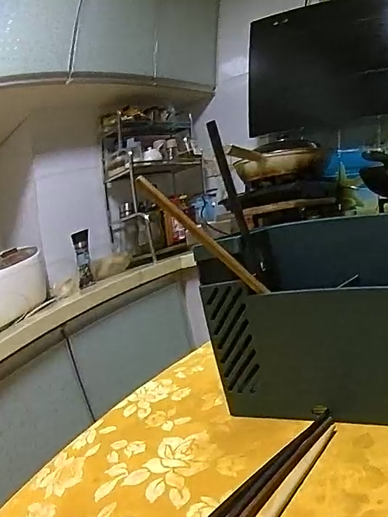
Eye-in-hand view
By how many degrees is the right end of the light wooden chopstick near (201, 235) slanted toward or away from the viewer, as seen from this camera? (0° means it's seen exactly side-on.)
6° toward the viewer

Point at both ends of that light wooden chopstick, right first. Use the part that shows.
(266, 294) and (138, 178)

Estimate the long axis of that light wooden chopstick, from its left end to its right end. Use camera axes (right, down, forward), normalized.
(0.75, 0.66, -0.08)

